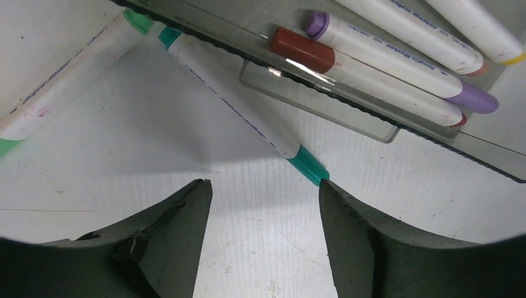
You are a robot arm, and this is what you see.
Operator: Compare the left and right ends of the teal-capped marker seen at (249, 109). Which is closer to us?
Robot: The left end
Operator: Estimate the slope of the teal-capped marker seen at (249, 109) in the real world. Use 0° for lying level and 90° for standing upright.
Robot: 3°
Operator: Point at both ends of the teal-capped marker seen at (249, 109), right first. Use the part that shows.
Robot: (326, 181) and (164, 29)
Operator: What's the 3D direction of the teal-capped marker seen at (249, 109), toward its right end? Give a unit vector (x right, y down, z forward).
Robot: (0.70, 0.63, 0.33)
